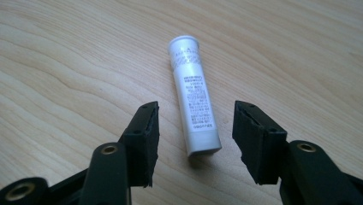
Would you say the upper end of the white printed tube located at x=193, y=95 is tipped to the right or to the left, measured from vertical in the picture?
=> left
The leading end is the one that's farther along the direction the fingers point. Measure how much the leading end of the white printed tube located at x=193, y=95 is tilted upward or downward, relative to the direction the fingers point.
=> 49° up
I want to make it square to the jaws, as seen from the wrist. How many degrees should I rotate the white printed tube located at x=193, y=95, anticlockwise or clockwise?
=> turn it 11° clockwise
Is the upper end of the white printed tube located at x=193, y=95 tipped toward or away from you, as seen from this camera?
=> away
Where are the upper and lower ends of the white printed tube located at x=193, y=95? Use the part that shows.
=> x=182, y=35 and x=203, y=154
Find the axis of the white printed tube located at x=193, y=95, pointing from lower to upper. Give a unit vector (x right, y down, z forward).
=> [-0.14, -0.91, 0.39]
